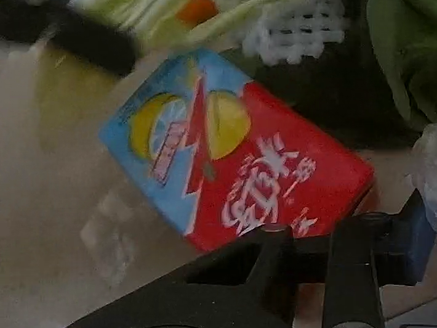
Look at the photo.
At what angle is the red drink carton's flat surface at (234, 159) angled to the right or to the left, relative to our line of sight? left by 21 degrees
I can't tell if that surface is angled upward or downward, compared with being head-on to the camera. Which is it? up
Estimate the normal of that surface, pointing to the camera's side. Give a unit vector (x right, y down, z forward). x=-0.37, y=-0.36, z=-0.86
